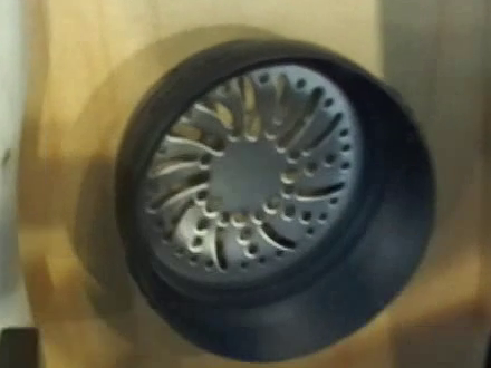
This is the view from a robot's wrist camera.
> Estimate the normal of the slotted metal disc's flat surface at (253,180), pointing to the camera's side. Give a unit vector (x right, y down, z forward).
(0.29, 0.36, -0.89)
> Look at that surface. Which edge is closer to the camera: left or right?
the left edge
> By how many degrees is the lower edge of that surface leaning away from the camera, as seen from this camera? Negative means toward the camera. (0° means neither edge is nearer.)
22
